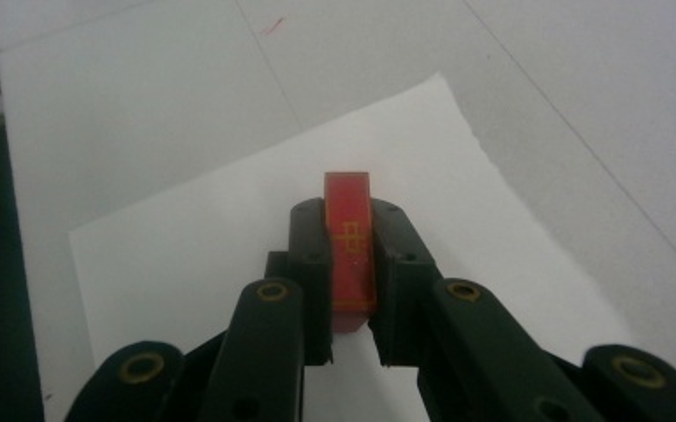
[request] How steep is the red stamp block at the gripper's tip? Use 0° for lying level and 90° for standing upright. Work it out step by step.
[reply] Ends: lower (354, 331); upper (348, 172)
Axis, upper to lower (right, down, forward): [0.02, 0.88, -0.48]
Up: [0.03, -0.38, -0.93]
Result: 6 degrees
